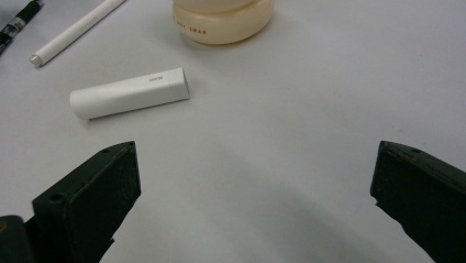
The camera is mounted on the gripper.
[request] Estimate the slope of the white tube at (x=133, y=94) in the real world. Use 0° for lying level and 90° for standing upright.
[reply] 2°
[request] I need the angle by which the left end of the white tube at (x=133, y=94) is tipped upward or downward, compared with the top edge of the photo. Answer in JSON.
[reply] {"direction": "down", "degrees": 11}
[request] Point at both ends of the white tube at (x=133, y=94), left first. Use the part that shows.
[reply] (x=71, y=106) and (x=187, y=84)
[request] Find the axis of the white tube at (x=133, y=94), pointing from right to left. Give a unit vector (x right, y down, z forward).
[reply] (-0.98, 0.19, -0.05)
